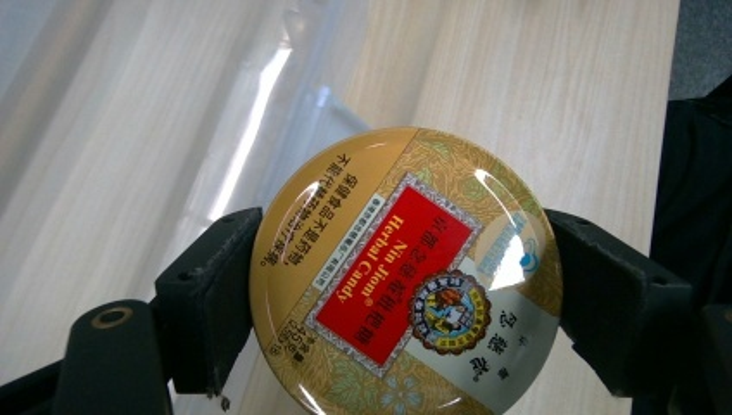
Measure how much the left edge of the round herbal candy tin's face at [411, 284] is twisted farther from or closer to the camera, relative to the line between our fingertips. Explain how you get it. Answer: Normal (right, down, forward): x=0.01, y=-0.08, z=-1.00
Line between the fingertips: x=1.00, y=0.00, z=0.00
Result: 0°
